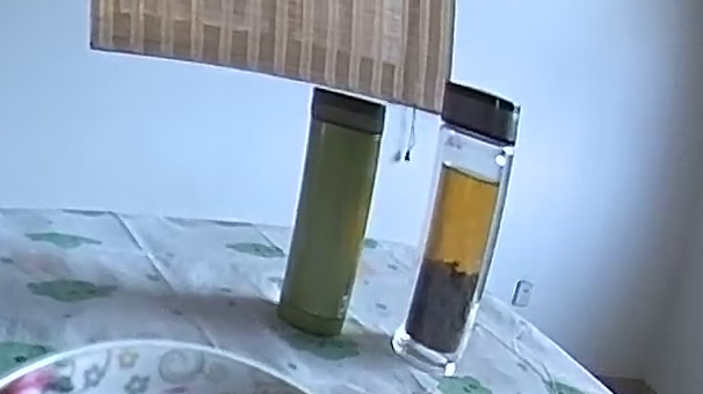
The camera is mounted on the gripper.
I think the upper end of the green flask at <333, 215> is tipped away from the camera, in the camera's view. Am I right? no
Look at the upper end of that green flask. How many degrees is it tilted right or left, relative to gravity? 0 degrees
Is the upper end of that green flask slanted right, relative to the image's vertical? yes
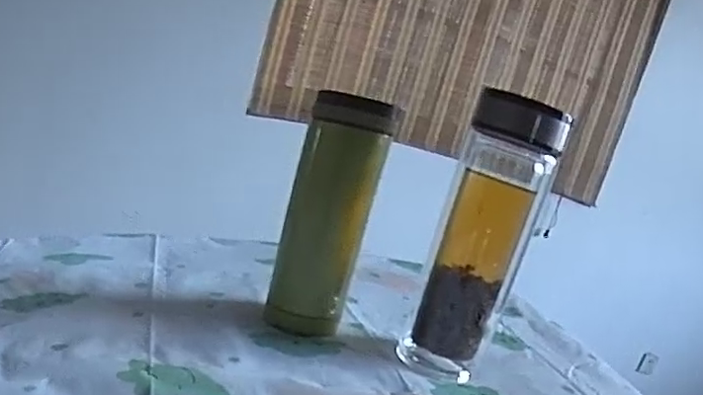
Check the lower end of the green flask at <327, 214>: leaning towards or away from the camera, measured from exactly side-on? away
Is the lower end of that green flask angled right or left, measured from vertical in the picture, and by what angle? 15 degrees left
